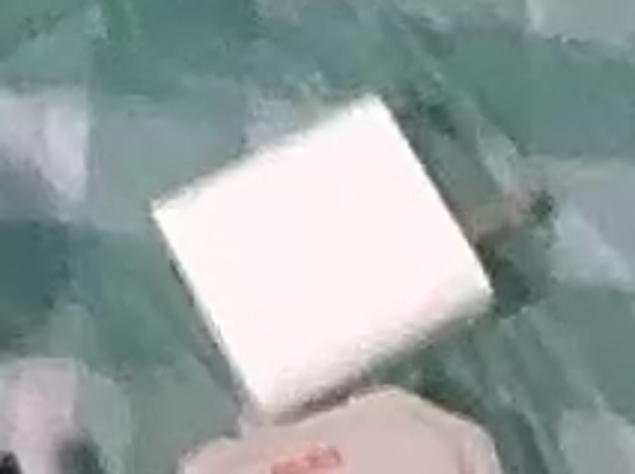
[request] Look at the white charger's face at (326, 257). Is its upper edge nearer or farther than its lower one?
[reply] Farther
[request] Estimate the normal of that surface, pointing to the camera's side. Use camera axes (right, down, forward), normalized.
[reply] (-0.03, -0.30, -0.95)
